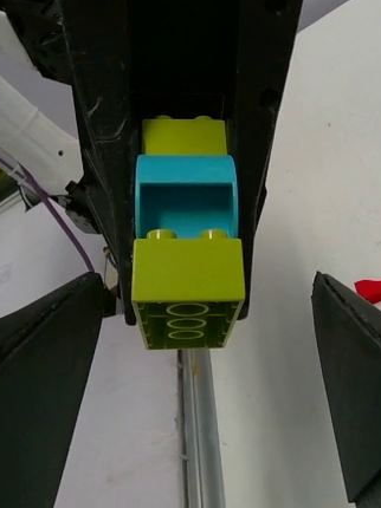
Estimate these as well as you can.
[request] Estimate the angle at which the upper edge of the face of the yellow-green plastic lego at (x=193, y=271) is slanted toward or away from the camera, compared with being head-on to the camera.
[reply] Away by 18 degrees
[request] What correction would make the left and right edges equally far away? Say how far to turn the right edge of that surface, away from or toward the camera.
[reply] Turn it toward the camera by 2 degrees
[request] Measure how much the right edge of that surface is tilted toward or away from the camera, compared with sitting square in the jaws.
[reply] Away by 6 degrees
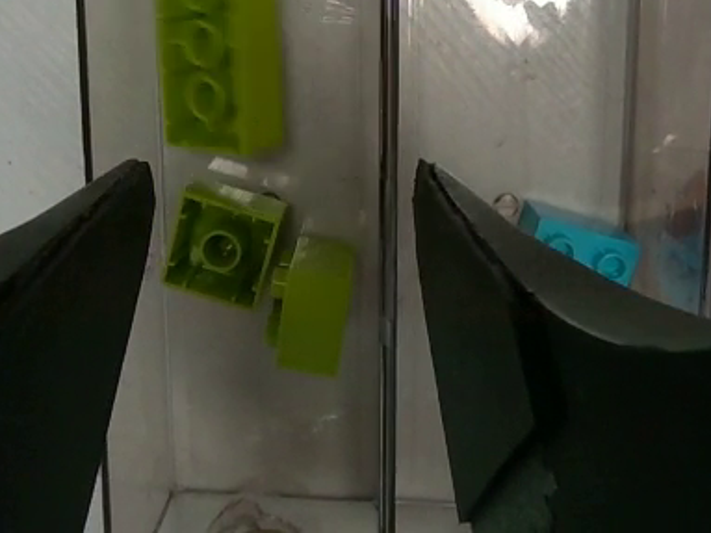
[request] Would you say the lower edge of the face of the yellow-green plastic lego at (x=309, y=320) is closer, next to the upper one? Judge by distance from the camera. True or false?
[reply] False
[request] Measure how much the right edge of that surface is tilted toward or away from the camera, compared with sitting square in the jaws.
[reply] Toward by 2 degrees
